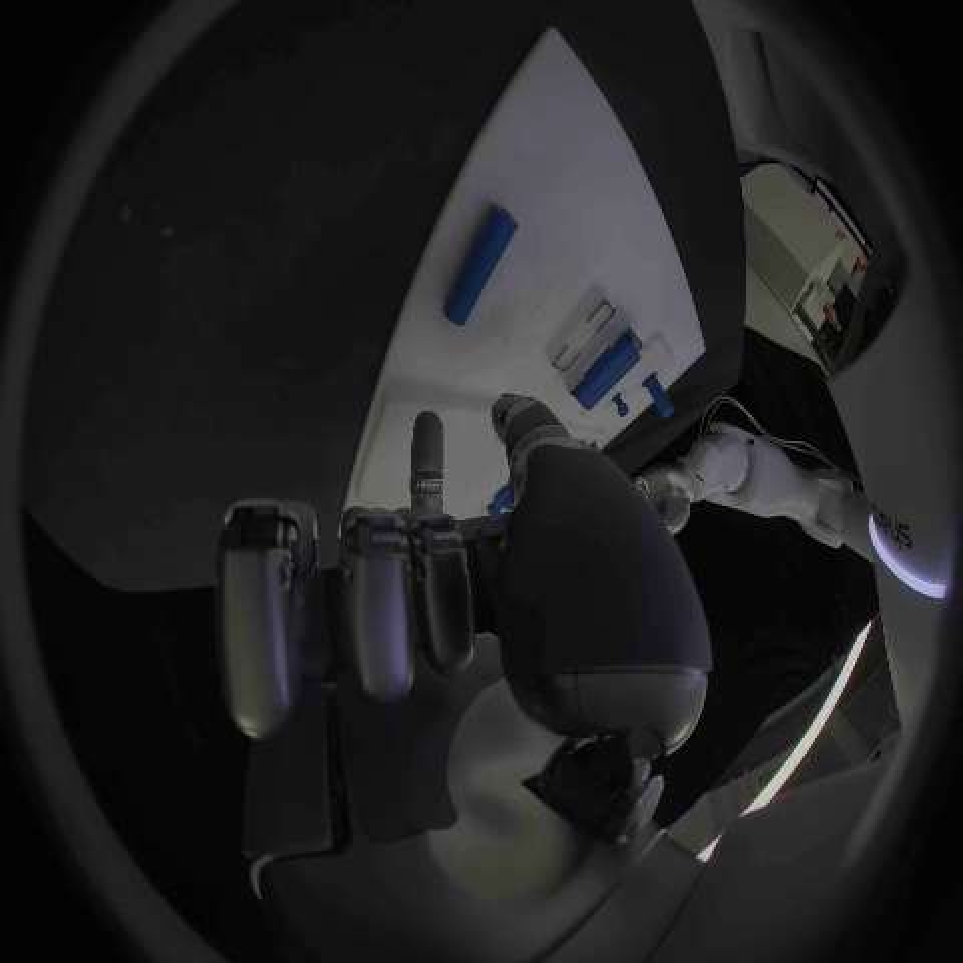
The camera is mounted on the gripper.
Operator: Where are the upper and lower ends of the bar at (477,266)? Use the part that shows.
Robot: (506,212) and (449,320)
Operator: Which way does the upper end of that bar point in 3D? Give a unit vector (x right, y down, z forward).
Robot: x=0.53, y=-0.49, z=-0.69
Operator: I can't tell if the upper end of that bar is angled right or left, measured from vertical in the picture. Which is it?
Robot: right
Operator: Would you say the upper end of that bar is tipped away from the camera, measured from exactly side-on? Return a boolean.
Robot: false
